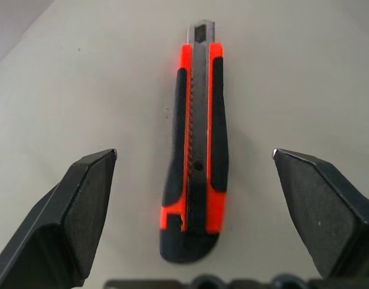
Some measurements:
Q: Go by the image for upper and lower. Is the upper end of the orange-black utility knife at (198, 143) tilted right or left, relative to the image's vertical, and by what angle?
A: right by 4 degrees
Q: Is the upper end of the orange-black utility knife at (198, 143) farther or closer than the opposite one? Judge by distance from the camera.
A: farther
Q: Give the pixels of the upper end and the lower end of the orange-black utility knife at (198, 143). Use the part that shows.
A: (205, 20) and (190, 264)
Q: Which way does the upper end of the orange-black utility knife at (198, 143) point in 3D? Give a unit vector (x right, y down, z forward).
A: (0.07, -0.97, 0.23)
